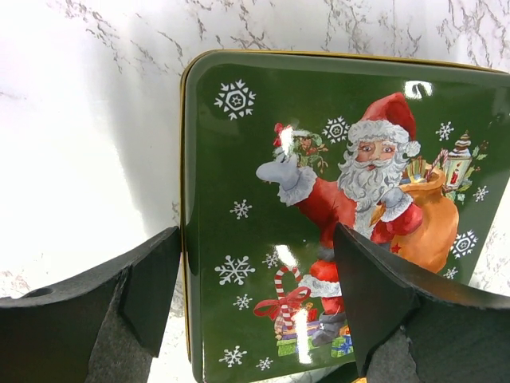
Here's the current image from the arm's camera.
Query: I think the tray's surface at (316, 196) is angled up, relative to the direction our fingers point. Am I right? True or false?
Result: True
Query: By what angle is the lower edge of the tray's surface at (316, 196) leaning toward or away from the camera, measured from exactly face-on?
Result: Away by 23 degrees
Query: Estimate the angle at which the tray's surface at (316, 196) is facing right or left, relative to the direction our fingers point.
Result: Right by 15 degrees
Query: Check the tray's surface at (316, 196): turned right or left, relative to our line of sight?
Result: Right
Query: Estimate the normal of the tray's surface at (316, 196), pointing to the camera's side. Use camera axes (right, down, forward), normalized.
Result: x=0.21, y=0.34, z=-0.92
